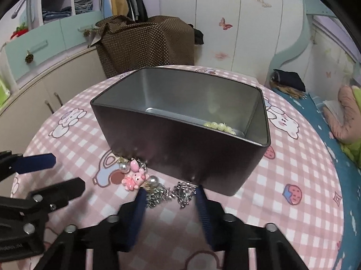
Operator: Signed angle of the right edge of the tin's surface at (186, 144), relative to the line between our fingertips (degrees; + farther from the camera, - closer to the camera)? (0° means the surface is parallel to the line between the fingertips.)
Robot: -24
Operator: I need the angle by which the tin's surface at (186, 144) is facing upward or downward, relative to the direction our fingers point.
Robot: Downward by 38 deg
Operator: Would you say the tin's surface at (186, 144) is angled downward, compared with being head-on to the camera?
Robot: Yes
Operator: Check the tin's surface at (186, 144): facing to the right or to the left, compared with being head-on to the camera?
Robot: To the left
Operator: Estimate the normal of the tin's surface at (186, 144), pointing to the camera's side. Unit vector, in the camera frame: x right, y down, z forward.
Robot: x=-0.37, y=0.63, z=-0.68
